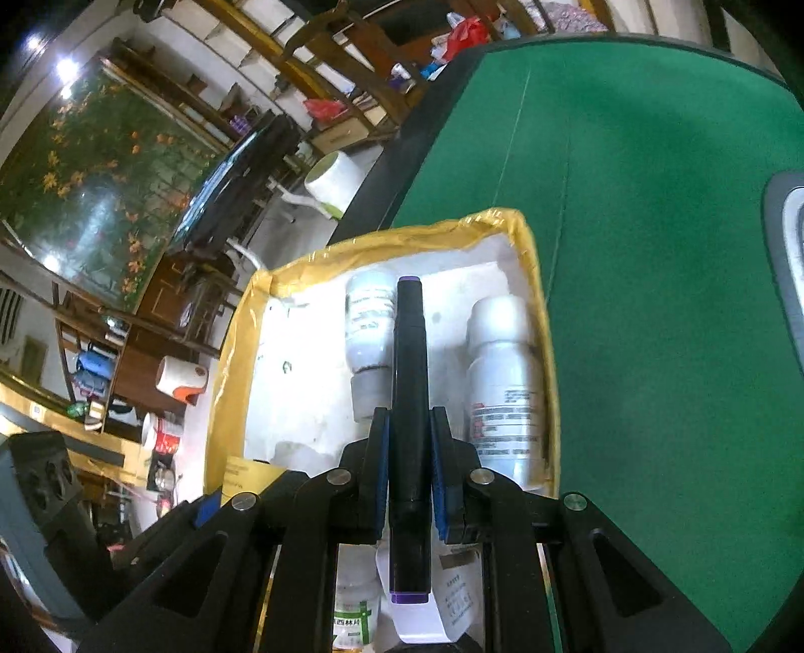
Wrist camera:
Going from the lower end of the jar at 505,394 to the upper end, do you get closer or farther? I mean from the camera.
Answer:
farther
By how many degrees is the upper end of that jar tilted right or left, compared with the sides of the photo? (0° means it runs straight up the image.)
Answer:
6 degrees left
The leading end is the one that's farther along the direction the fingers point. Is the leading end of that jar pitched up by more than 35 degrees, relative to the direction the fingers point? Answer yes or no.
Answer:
yes
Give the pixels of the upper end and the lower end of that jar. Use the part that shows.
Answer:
492,297 and 512,492
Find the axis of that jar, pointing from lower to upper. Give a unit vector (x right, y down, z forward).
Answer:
x=0.01, y=-0.86, z=0.50
